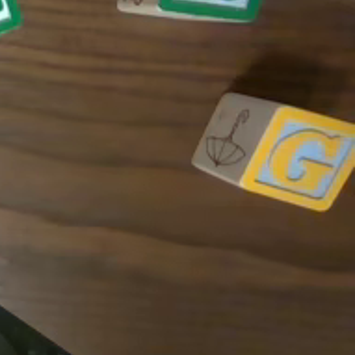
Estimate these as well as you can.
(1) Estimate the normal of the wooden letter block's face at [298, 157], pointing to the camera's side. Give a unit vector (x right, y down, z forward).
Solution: x=0.44, y=0.27, z=-0.86
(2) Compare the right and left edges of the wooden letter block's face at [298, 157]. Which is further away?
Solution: Right
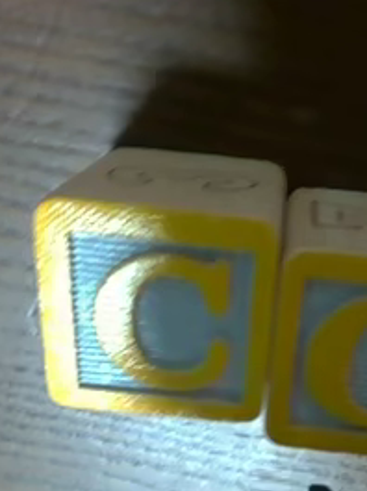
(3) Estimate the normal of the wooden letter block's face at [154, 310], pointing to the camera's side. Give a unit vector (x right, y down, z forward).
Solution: x=-0.20, y=0.29, z=-0.94
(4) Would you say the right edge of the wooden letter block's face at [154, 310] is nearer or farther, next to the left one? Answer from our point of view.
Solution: Nearer
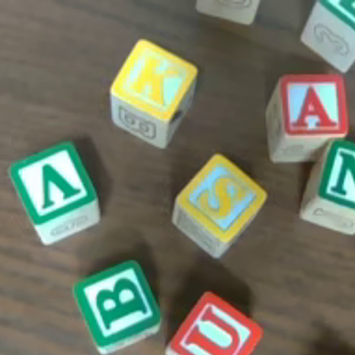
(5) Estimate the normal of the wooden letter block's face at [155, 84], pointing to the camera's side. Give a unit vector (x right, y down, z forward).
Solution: x=0.05, y=-0.32, z=-0.94
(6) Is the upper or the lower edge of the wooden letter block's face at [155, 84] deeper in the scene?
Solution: Upper
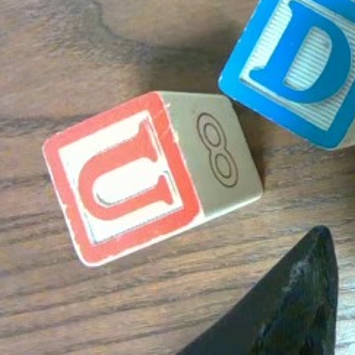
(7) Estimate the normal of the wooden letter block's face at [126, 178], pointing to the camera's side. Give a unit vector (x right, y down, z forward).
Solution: x=-0.54, y=0.10, z=-0.83
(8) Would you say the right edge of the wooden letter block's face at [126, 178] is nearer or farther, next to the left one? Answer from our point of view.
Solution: Nearer
